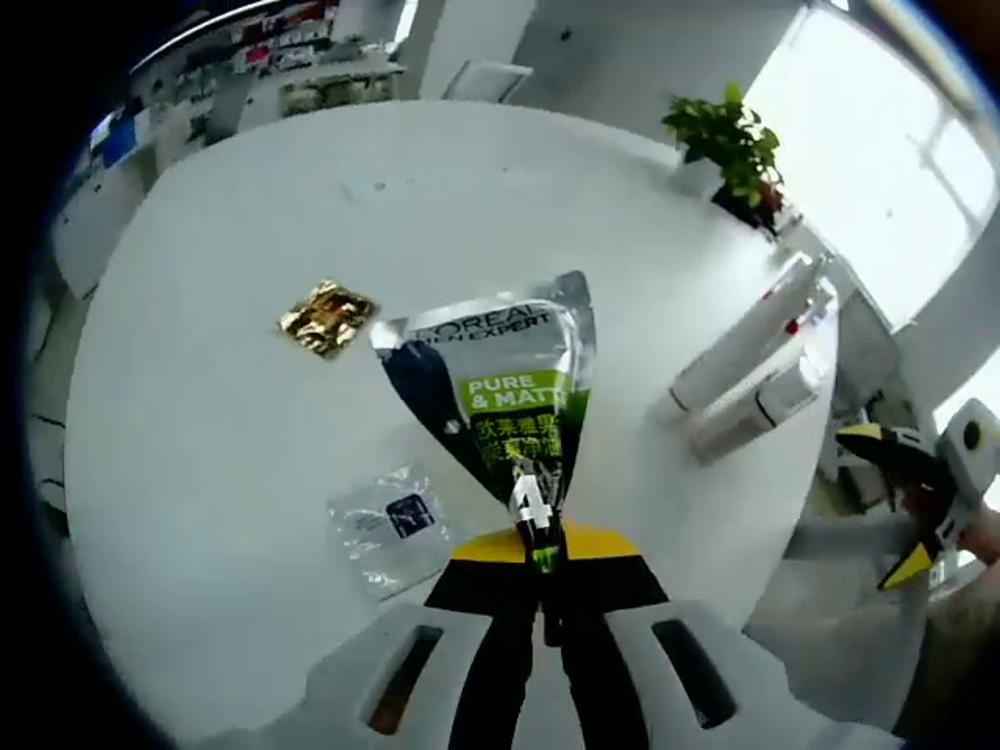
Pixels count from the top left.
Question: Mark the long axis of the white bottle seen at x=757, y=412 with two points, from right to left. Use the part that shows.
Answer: x=818, y=369 and x=693, y=450

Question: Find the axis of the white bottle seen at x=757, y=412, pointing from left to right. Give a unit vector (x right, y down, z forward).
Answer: [0.28, -0.53, -0.80]

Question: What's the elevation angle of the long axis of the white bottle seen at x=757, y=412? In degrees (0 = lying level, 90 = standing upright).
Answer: 86 degrees.

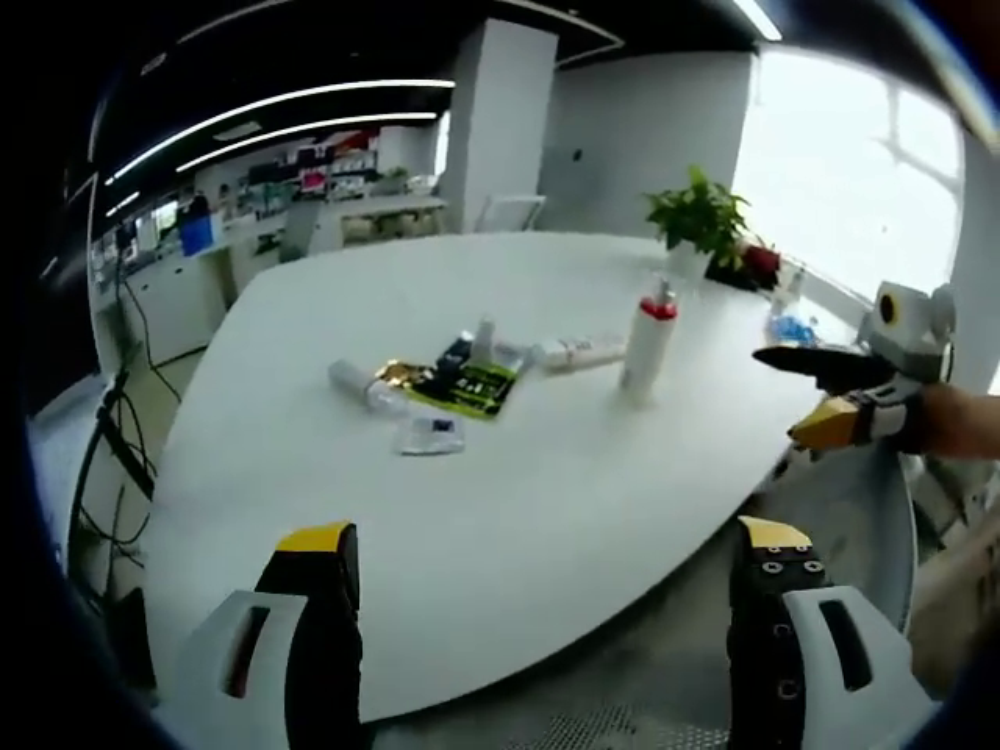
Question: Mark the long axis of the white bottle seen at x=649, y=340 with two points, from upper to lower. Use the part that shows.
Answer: x=667, y=278 and x=629, y=401

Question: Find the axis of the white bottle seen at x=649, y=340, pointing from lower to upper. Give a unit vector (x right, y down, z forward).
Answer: [0.08, -0.85, -0.52]

